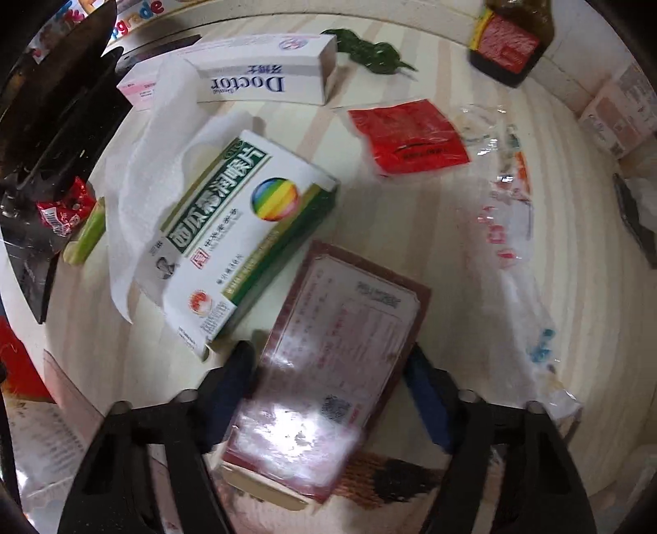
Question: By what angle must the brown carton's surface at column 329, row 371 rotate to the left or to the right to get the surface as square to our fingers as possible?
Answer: Turn it right by 6 degrees.

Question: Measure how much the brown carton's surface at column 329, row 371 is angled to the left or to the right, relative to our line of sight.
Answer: Left by 4 degrees.

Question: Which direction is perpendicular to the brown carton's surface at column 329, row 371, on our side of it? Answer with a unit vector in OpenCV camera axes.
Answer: [-0.08, -0.16, -0.98]

